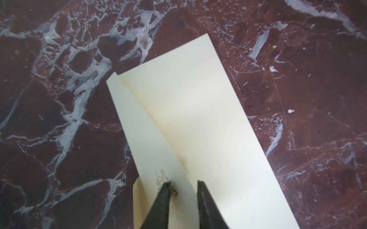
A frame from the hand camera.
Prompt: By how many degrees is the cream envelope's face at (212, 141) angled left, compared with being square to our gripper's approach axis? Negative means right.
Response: -2

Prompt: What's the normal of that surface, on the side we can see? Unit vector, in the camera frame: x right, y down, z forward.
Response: (0.03, -0.12, -0.99)

